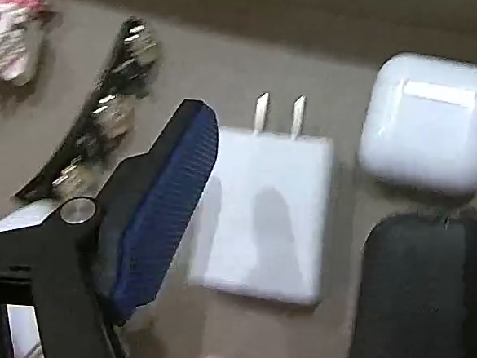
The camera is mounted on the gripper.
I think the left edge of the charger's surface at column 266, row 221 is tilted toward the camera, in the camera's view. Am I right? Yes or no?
no
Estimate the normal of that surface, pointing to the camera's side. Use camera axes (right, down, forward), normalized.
[-0.30, -0.16, -0.94]
